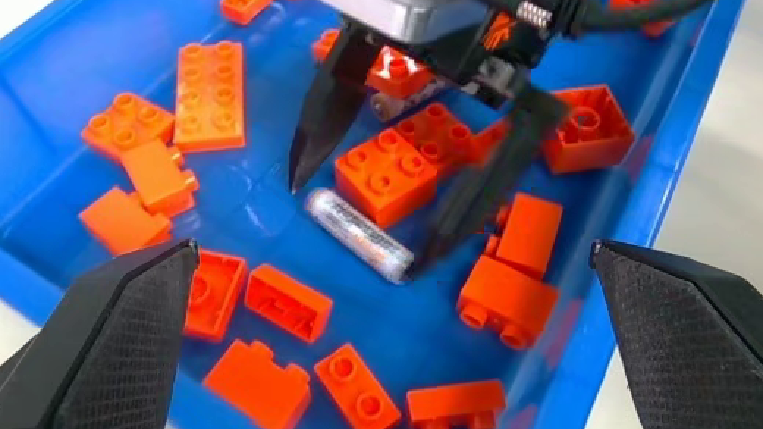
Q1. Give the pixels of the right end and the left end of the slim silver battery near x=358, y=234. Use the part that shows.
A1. x=408, y=272 and x=308, y=196

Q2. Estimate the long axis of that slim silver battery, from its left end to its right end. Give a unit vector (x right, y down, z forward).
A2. [0.74, 0.55, -0.38]

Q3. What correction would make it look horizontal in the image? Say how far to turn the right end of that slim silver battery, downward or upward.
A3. turn it 38 deg upward

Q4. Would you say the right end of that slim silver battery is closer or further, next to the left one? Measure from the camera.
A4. closer

